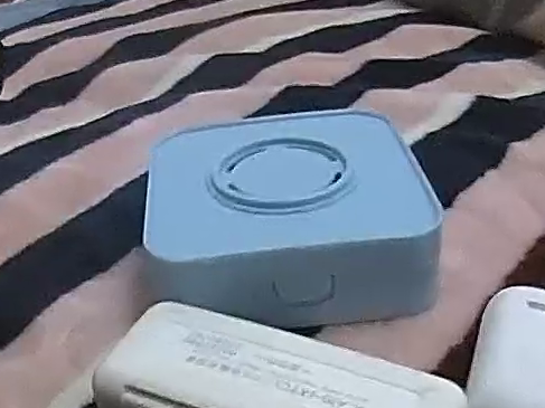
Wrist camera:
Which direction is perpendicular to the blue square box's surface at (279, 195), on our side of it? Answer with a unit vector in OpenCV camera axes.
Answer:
x=-0.08, y=-0.84, z=-0.54
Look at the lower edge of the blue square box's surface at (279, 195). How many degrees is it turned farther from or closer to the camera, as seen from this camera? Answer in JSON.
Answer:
{"direction": "closer", "degrees": 58}
